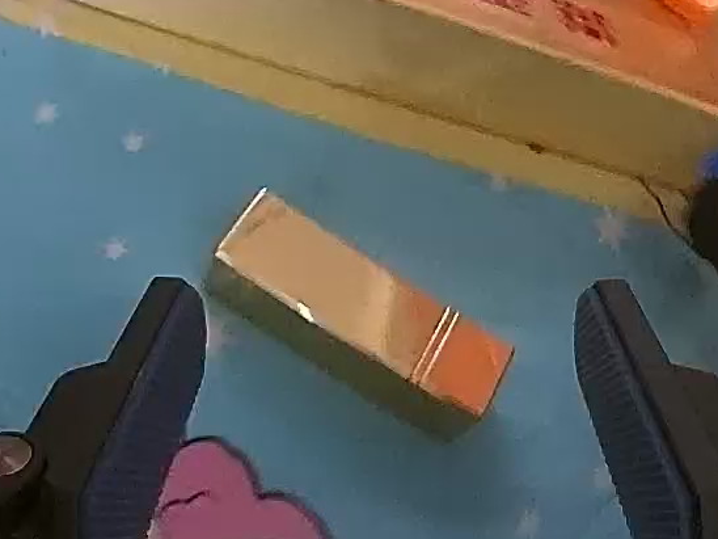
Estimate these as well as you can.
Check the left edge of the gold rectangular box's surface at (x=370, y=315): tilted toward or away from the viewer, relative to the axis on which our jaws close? toward
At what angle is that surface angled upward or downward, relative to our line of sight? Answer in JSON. {"direction": "up", "degrees": 20}
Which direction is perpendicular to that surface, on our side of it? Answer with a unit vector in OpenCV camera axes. [0.25, -0.38, -0.89]
